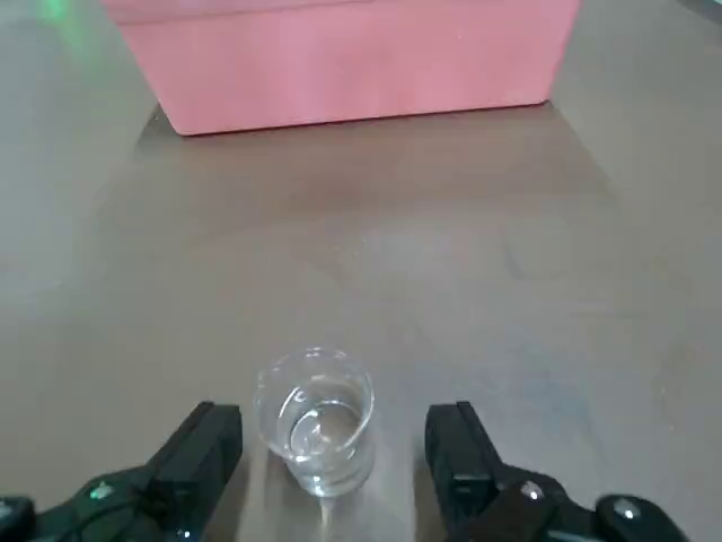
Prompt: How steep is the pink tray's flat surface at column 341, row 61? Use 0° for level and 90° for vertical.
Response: 85°

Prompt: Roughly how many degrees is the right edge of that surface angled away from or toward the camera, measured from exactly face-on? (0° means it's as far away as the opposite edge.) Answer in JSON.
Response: {"direction": "none", "degrees": 0}

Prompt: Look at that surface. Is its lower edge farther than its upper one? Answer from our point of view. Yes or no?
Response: yes

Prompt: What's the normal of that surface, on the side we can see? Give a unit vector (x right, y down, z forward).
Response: [0.04, 0.80, -0.60]

